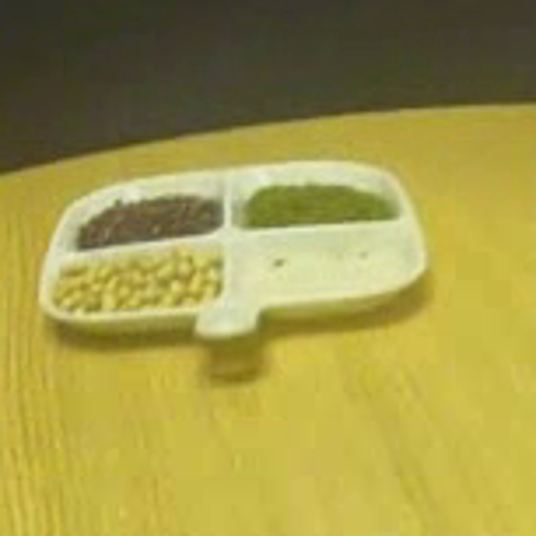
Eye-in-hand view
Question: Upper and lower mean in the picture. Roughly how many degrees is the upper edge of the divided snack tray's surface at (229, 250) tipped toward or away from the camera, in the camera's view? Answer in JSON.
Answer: {"direction": "away", "degrees": 63}

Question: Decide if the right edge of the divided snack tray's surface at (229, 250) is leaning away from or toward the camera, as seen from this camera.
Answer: toward

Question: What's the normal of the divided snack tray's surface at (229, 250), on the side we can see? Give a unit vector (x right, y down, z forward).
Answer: (-0.09, -0.88, -0.46)

